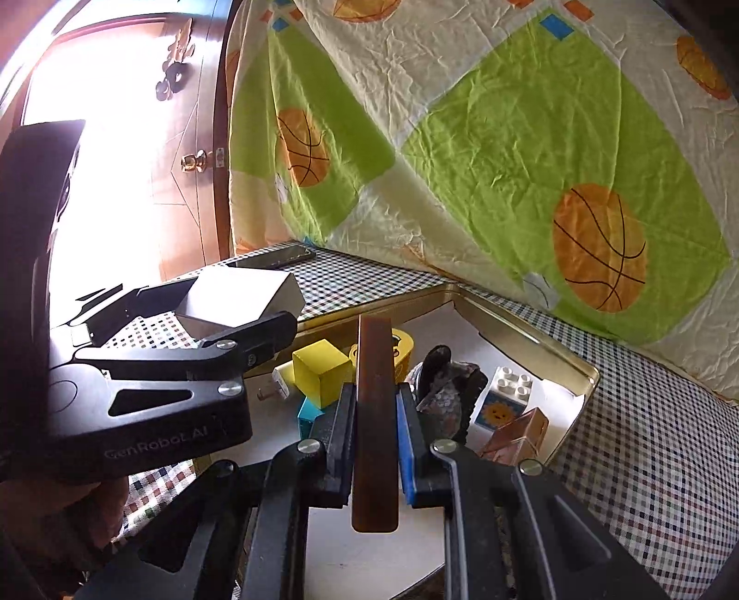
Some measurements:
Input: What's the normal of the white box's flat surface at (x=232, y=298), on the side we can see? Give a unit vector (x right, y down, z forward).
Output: (-0.19, -0.65, -0.74)
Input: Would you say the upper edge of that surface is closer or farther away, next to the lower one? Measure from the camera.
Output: farther away
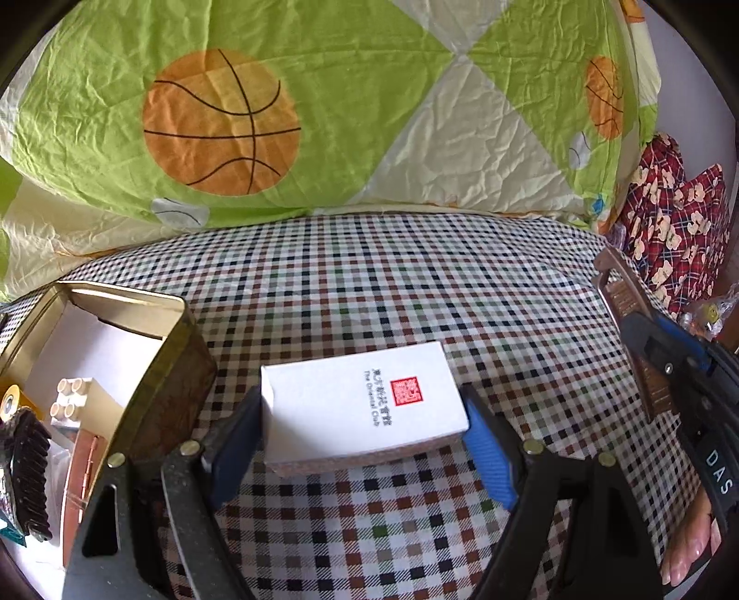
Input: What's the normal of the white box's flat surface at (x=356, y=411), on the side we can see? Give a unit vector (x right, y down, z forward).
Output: (0.01, -0.65, -0.76)
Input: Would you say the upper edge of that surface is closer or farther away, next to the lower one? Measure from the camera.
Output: farther away
